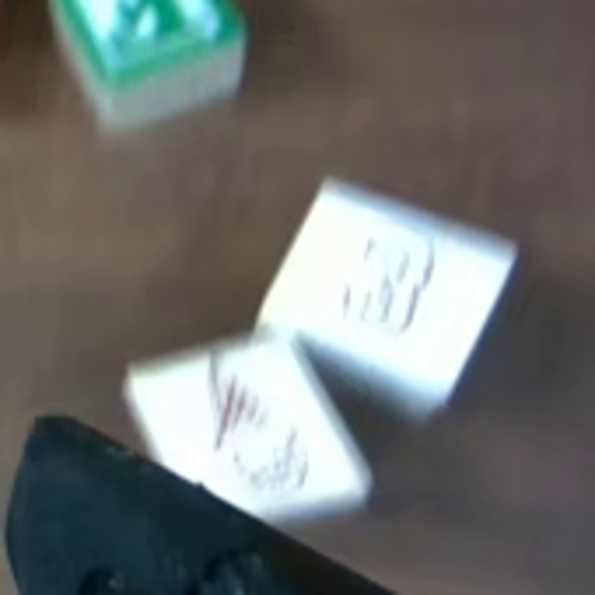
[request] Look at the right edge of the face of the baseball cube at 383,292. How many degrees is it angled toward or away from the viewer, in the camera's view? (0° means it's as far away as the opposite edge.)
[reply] away by 7 deg
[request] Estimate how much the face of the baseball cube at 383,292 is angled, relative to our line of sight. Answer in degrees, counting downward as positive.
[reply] -8
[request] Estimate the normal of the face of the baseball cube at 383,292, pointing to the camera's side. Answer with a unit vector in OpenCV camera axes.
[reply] x=0.07, y=-0.13, z=-0.99
